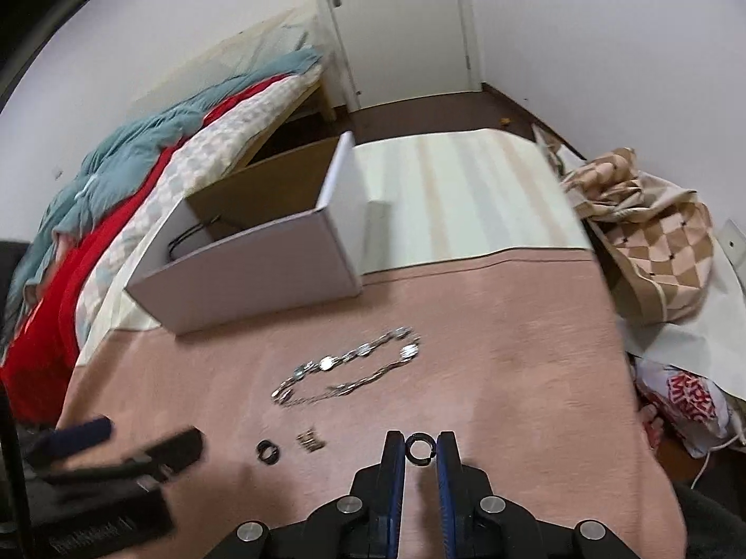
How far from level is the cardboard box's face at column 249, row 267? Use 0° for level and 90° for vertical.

90°

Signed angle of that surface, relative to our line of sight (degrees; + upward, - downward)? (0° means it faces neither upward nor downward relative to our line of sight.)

-46

